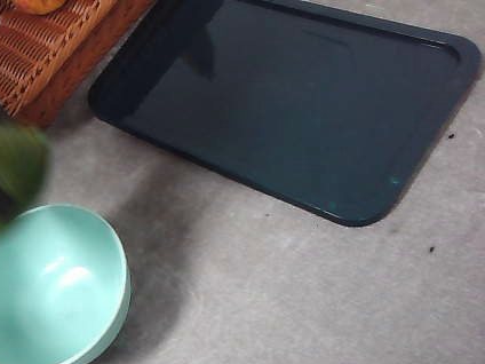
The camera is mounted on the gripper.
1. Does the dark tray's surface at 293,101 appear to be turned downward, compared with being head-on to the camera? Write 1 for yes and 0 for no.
0
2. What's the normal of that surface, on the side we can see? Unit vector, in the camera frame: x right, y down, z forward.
x=-0.13, y=-0.54, z=-0.83
